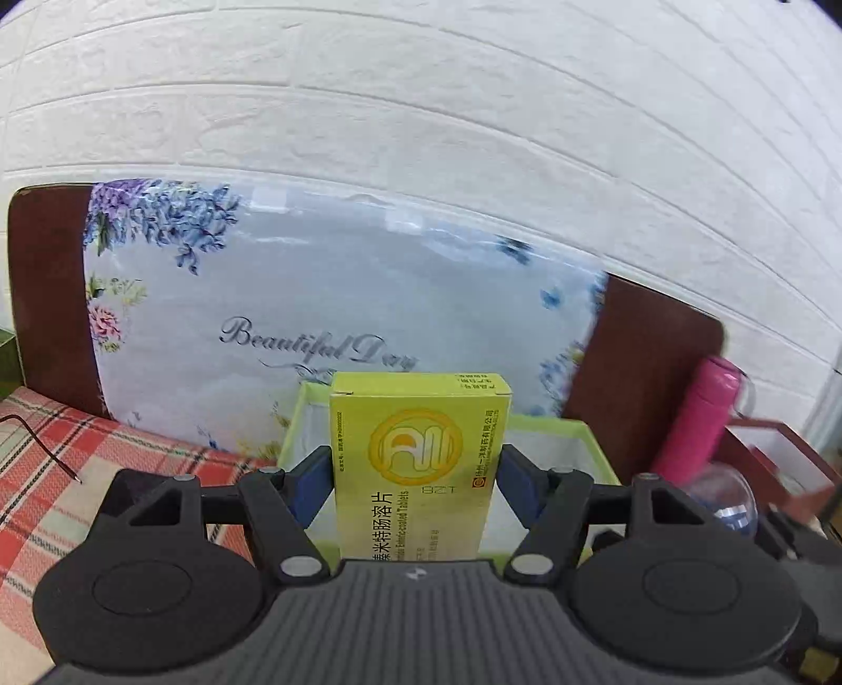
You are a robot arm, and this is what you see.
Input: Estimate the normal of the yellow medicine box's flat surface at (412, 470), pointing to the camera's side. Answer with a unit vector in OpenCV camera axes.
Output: x=0.06, y=0.30, z=-0.95
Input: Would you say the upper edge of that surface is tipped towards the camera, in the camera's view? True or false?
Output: true
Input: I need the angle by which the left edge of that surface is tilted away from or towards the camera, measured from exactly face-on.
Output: 3 deg towards the camera
